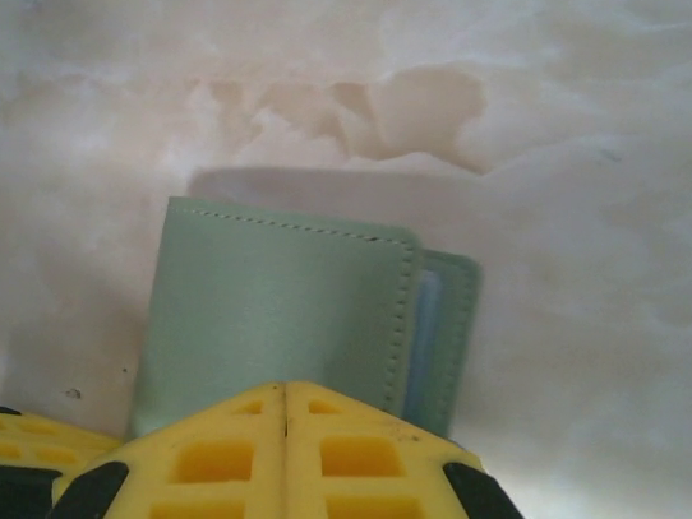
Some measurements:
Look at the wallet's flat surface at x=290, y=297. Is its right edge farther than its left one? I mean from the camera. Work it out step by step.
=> Normal (right, down, forward): [-0.37, -0.02, -0.93]
Result: Nope.
